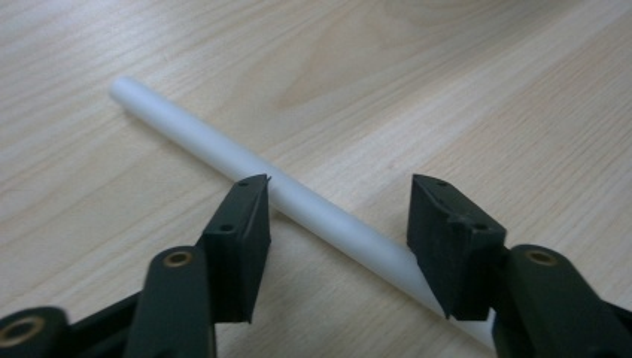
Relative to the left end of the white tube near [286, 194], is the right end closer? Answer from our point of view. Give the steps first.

Ends: right [450, 299]; left [113, 82]
Axis, left to right (right, down, forward): (0.83, 0.52, -0.20)
Result: yes

